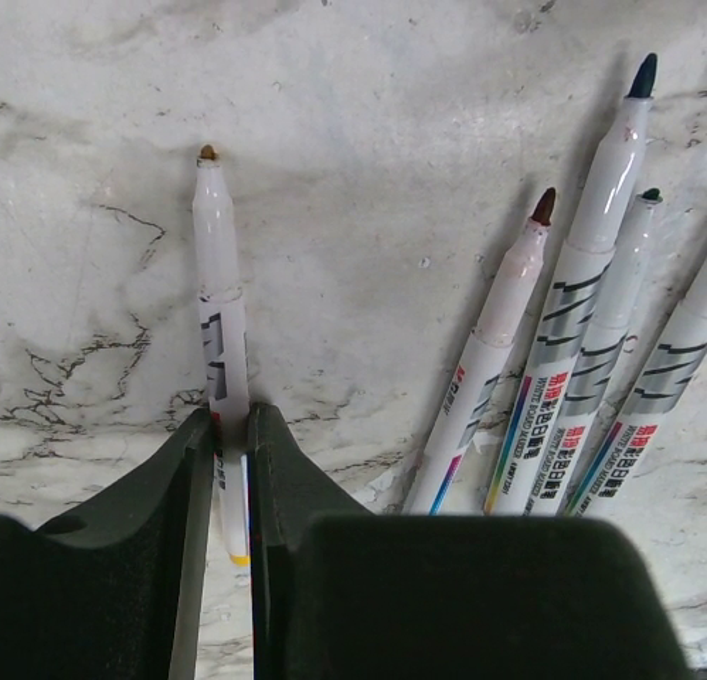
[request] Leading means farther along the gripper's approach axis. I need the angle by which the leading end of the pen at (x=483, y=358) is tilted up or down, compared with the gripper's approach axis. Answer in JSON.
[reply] {"direction": "up", "degrees": 75}
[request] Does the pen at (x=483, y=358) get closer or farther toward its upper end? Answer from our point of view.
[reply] Closer.
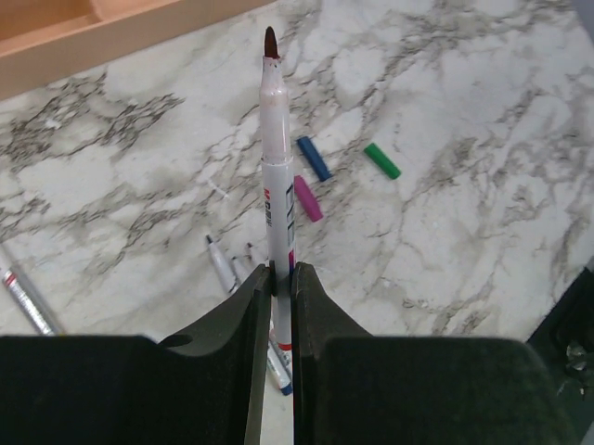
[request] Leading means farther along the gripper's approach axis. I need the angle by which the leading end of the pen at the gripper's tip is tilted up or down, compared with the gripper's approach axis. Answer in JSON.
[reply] {"direction": "up", "degrees": 74}
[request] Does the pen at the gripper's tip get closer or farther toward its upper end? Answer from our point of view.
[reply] Closer.
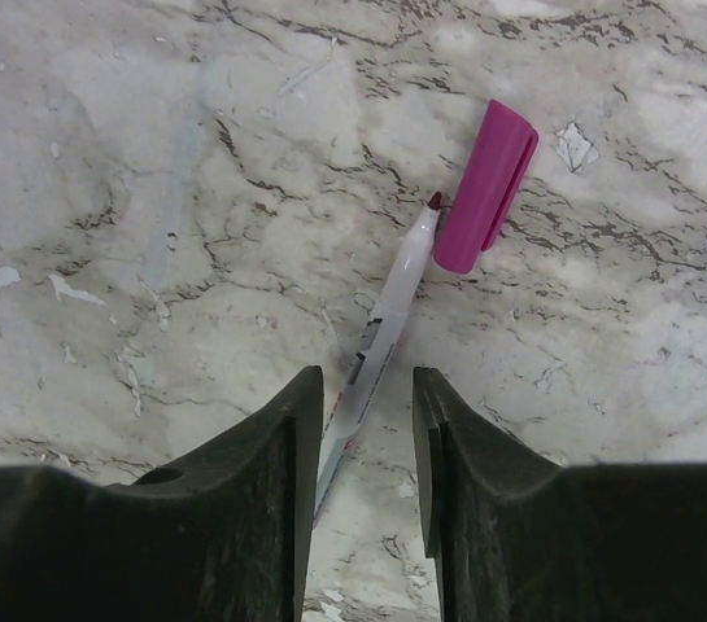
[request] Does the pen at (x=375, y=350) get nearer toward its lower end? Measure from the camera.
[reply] No.
